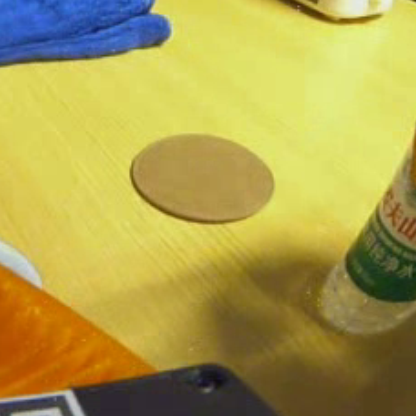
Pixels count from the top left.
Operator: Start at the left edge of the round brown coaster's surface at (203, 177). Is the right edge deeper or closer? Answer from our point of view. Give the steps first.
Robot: Normal (right, down, forward): (0.26, -0.71, -0.66)
Result: Deeper.
